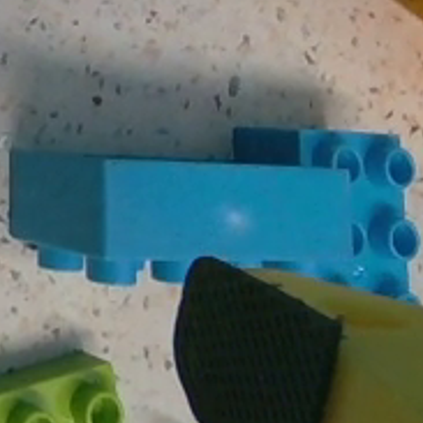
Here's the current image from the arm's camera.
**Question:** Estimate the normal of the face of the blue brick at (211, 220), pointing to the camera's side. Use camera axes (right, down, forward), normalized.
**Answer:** [0.70, 0.06, -0.71]

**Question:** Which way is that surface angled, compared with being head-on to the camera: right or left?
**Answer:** Right

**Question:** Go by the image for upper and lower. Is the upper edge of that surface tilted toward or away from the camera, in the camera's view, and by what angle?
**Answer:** Toward by 5 degrees

